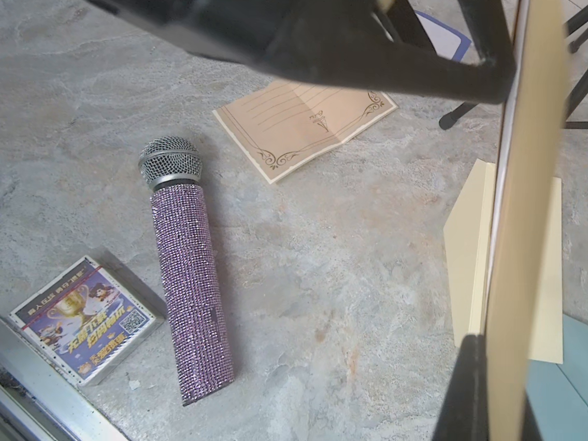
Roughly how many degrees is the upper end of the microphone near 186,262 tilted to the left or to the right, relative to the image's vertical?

Left by 9°.

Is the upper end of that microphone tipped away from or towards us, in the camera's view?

Away.

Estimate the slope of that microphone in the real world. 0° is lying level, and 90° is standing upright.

3°.

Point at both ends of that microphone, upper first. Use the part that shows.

167,136 and 207,395

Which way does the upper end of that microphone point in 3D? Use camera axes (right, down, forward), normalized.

(-0.26, -0.91, 0.32)

